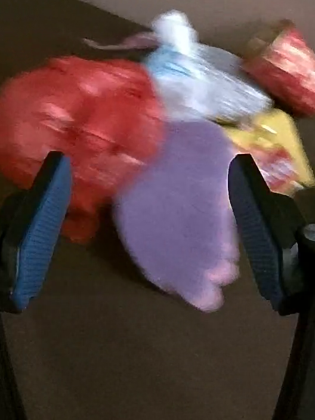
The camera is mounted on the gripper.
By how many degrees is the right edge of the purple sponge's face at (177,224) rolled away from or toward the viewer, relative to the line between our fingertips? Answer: Toward by 18 deg
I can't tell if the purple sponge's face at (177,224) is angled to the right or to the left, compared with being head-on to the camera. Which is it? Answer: Left
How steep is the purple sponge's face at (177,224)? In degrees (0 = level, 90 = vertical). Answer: 38 deg
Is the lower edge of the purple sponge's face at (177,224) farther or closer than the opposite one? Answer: Closer
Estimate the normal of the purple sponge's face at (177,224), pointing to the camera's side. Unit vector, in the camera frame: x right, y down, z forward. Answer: (-0.28, -0.22, -0.94)
